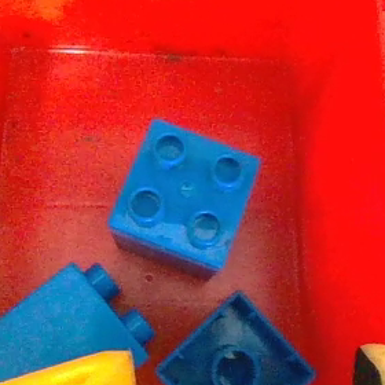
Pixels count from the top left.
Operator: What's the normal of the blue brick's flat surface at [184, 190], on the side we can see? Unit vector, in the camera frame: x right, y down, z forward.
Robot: (-0.02, -0.18, -0.98)
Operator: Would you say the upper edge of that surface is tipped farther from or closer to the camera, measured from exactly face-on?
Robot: farther
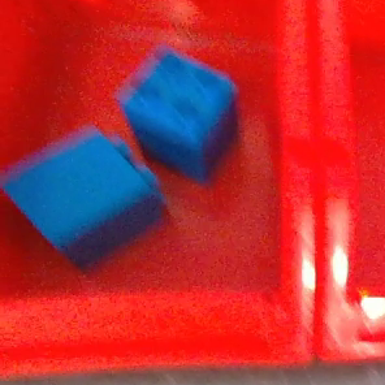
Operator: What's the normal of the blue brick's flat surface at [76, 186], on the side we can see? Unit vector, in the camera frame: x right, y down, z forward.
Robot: (-0.11, -0.45, -0.89)
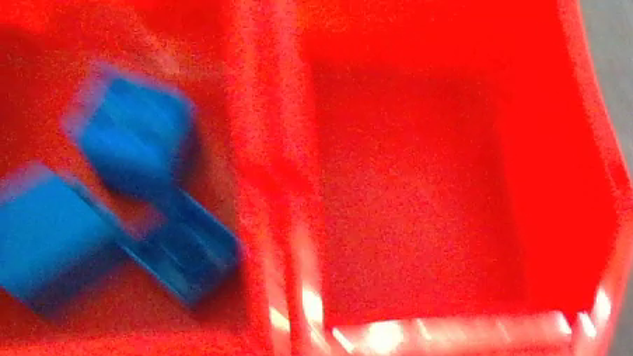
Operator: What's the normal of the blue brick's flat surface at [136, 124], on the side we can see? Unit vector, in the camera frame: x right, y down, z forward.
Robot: (-0.01, -0.48, -0.88)
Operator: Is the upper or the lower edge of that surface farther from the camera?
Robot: upper
